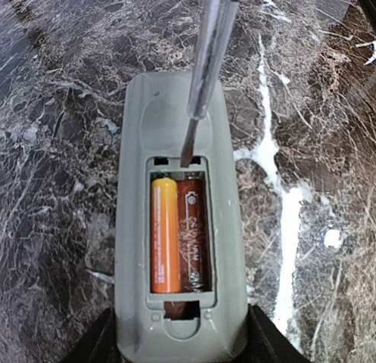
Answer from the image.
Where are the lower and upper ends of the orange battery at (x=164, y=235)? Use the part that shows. (x=166, y=292) and (x=164, y=178)
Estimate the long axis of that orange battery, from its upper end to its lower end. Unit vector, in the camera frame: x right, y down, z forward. x=0.04, y=0.93, z=-0.35
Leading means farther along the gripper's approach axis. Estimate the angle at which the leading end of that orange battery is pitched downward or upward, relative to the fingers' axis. upward by 46 deg
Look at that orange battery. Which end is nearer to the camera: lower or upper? the lower end
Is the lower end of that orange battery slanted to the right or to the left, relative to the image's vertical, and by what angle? to the right by 1 deg
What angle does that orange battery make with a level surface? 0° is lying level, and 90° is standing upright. 2 deg
